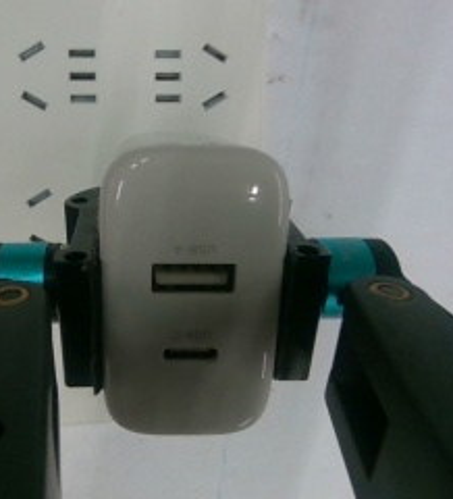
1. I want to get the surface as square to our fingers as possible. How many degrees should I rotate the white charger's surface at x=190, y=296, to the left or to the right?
Turn it 1 degree right.
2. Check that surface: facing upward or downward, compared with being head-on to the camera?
Down.
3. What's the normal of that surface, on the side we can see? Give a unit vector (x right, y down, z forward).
x=0.18, y=0.25, z=-0.95
